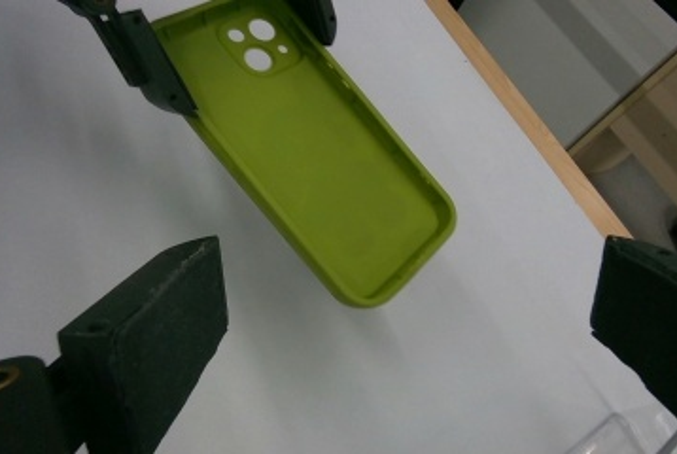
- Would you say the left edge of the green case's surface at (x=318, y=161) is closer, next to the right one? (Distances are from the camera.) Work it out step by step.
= Normal (right, down, forward): (0.31, -0.29, -0.90)
Result: yes
